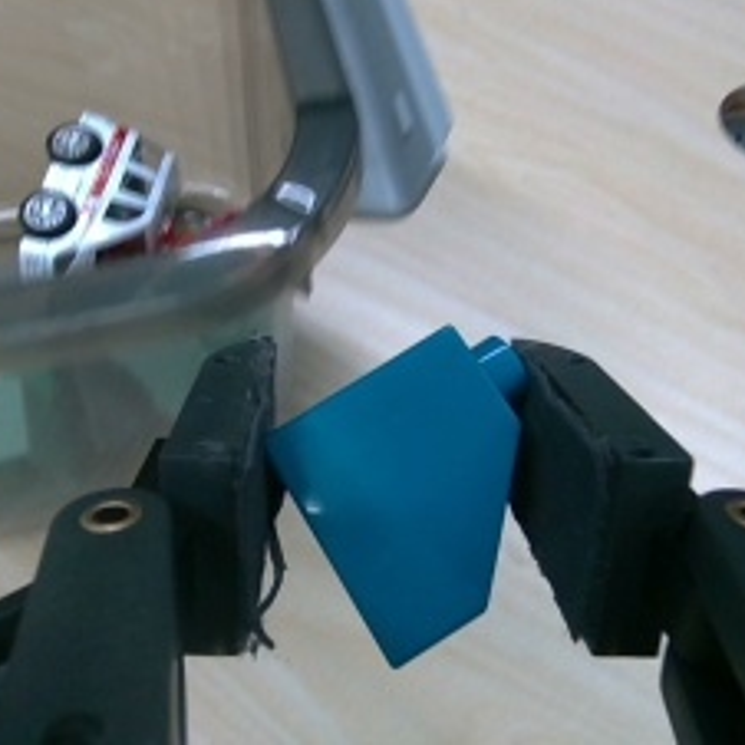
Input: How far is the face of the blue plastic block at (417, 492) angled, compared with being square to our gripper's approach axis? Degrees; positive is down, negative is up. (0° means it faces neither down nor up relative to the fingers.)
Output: -25
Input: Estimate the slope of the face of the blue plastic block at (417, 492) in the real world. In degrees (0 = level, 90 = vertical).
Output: 23 degrees
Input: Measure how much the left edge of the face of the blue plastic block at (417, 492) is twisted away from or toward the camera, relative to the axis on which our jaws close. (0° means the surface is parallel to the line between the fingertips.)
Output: toward by 2 degrees
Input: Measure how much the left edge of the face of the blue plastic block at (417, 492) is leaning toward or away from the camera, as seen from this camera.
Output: toward by 9 degrees
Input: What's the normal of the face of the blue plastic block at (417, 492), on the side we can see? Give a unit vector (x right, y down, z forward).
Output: x=0.09, y=-0.09, z=-0.99
